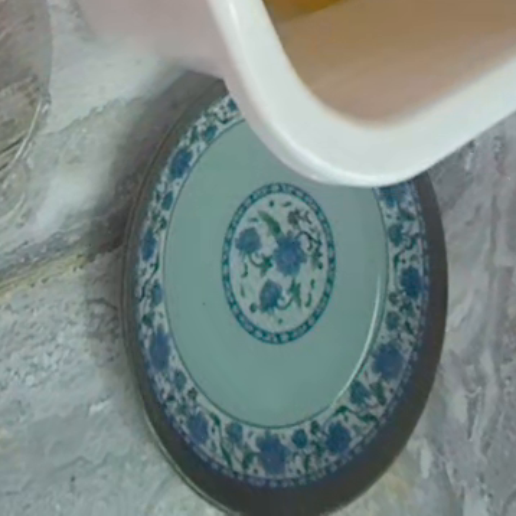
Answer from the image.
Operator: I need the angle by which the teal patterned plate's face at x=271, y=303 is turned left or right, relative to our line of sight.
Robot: Right by 30°.
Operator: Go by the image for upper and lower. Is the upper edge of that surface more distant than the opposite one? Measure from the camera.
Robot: No.
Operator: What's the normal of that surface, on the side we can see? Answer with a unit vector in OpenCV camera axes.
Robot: [0.48, 0.17, -0.86]
